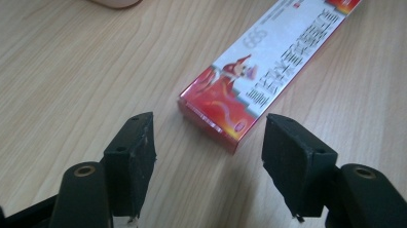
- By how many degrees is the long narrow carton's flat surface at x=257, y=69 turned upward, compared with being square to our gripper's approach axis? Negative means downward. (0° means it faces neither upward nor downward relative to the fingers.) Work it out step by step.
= Normal (right, down, forward): [0.00, -0.42, -0.91]
Fingers: [-0.06, -0.26, 0.96]
Result: 40
